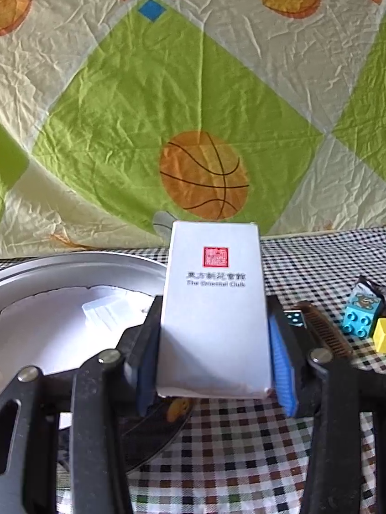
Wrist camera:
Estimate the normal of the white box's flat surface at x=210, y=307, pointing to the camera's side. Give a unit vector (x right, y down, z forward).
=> [-0.02, -0.56, -0.83]
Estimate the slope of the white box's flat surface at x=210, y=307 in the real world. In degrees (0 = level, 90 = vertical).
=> 32 deg.
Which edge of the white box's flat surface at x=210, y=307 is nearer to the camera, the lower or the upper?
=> Lower.
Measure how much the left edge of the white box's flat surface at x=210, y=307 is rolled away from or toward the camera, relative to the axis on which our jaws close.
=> 2 deg toward.
